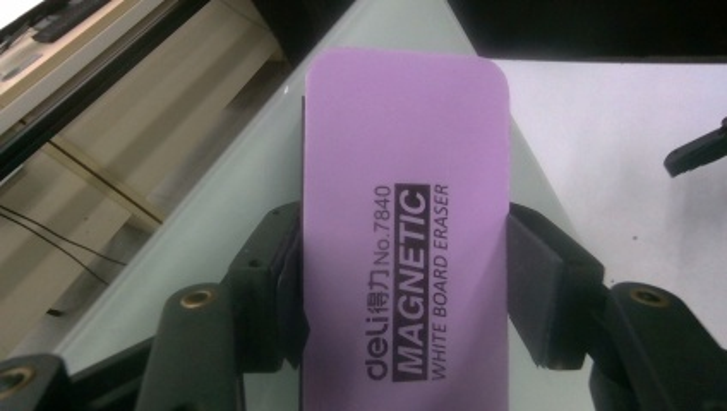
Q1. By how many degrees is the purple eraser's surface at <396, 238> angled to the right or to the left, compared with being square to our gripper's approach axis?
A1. 7 deg right

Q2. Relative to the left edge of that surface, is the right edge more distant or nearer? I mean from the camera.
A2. more distant

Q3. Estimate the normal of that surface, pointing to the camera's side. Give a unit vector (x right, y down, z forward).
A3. (0.11, -0.04, -0.99)

